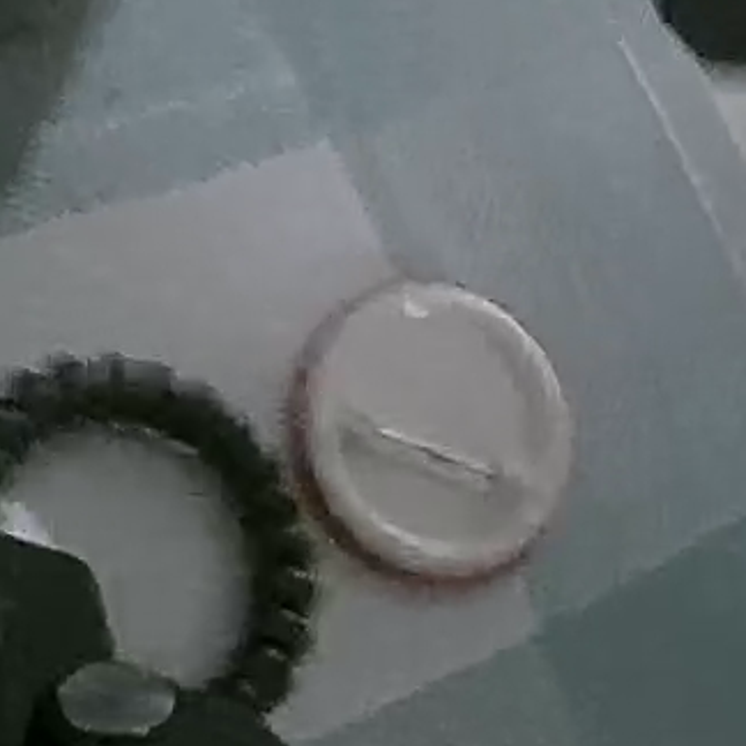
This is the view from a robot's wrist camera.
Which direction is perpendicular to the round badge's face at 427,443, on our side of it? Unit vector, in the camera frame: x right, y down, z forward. x=0.47, y=-0.31, z=-0.82
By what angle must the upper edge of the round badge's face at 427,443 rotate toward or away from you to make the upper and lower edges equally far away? Turn it 18° toward me
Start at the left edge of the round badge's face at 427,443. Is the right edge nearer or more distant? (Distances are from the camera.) More distant
